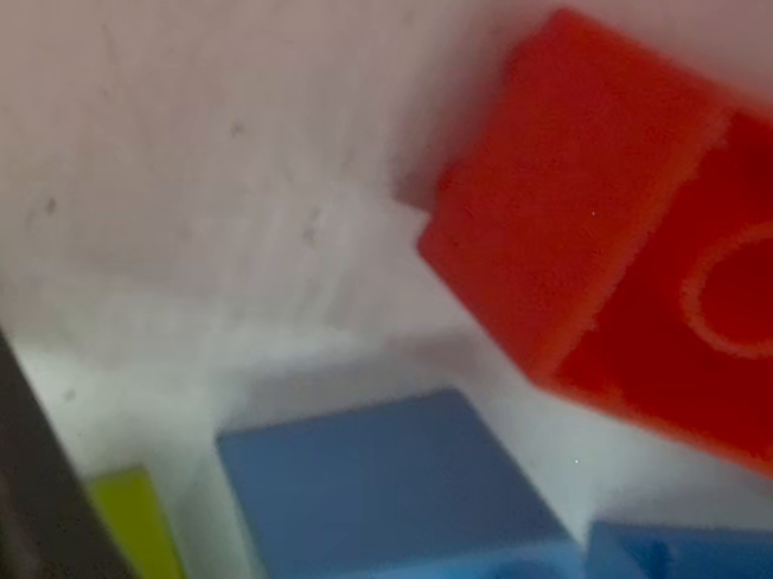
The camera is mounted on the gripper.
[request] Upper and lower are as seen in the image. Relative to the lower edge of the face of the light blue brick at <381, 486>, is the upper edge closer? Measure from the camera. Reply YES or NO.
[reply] NO
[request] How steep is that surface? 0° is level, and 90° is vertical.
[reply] 89°.
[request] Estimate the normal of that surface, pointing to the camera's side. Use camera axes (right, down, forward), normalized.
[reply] (-0.06, -0.73, -0.68)
